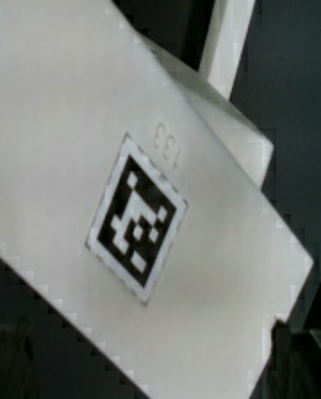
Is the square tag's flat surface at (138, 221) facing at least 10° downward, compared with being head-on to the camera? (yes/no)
Yes.
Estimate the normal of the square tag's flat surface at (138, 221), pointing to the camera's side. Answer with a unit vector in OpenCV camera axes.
x=0.17, y=0.31, z=-0.94
